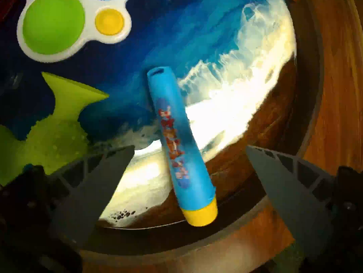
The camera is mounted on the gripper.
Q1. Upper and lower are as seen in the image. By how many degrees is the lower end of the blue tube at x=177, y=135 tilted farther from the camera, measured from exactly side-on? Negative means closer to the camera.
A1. 7

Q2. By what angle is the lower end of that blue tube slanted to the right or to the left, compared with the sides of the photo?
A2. 16° right

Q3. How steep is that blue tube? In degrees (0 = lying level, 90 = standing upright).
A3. 10°

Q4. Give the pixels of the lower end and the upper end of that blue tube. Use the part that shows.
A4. x=199, y=209 and x=158, y=67

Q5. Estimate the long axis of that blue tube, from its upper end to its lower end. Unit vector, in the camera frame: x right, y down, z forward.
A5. x=0.28, y=0.95, z=0.11

